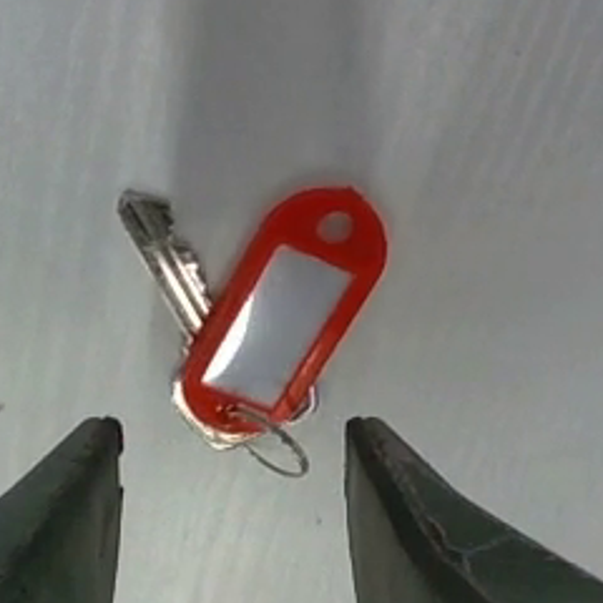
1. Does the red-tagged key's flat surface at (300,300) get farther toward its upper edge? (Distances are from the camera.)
no
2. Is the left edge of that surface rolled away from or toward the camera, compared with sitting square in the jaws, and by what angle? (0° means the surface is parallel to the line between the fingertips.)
toward the camera by 4 degrees
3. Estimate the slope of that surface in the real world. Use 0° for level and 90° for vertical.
0 degrees
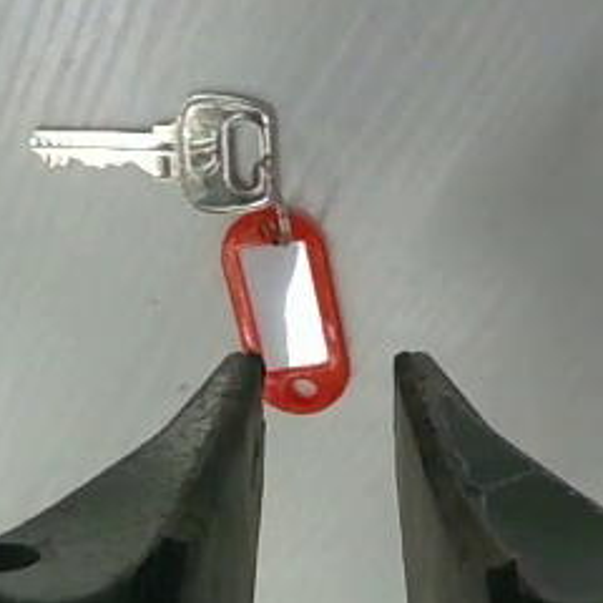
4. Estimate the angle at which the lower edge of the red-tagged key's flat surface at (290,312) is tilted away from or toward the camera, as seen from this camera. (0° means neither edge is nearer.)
away from the camera by 27 degrees
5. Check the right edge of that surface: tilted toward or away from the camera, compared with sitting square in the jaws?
toward the camera
